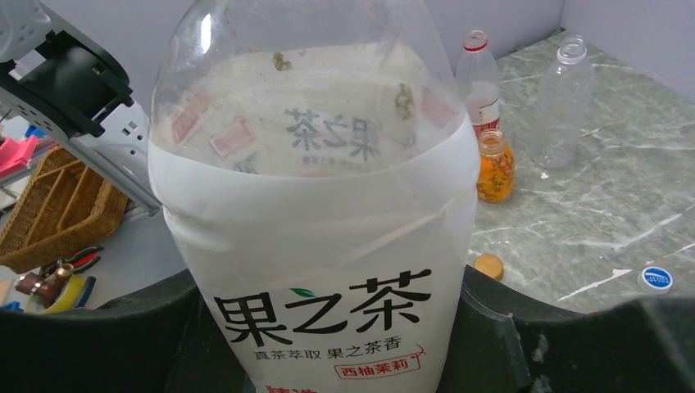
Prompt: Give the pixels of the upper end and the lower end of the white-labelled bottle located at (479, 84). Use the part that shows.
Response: (469, 31) and (488, 134)

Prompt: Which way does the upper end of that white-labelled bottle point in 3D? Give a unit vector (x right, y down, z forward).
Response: x=-0.36, y=-0.76, z=-0.54

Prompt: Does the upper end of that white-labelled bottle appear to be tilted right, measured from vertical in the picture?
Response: no

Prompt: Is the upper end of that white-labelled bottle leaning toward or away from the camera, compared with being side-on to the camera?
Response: toward the camera

